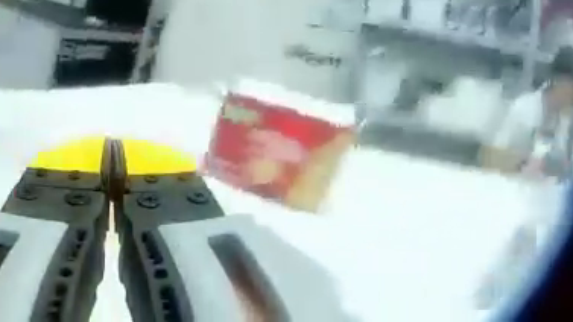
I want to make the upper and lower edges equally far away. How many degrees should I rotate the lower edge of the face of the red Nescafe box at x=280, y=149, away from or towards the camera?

Turn it 17° towards the camera

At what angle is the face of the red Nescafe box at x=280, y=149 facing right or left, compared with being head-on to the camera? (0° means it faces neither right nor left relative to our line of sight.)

12° left

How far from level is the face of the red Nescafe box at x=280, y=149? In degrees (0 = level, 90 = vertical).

89°

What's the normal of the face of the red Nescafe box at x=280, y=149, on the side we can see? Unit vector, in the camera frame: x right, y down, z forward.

(-0.19, 0.31, -0.93)

